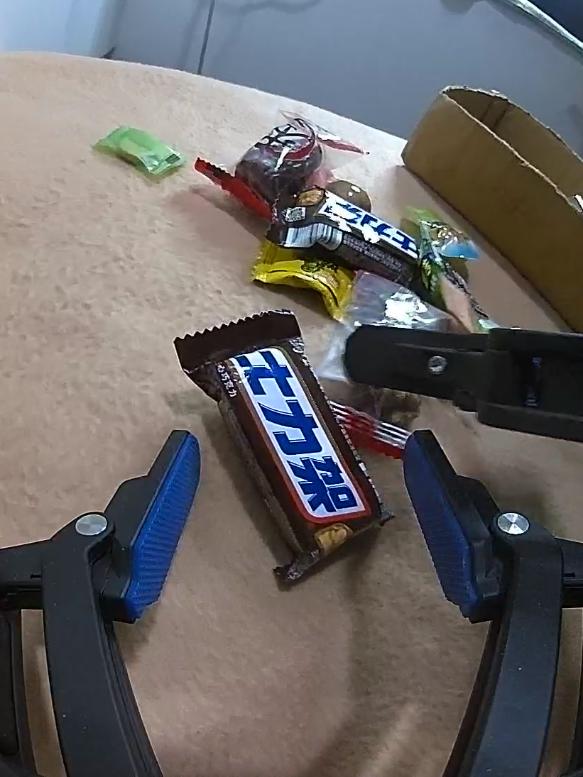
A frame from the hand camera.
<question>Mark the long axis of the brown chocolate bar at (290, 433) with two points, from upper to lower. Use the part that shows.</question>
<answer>(231, 312) and (352, 552)</answer>
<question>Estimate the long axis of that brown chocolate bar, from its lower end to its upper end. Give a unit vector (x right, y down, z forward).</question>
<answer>(-0.44, -0.88, 0.16)</answer>
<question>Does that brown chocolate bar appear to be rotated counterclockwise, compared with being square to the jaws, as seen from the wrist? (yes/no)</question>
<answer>yes</answer>
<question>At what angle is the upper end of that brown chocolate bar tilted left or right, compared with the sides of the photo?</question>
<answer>left by 27 deg</answer>
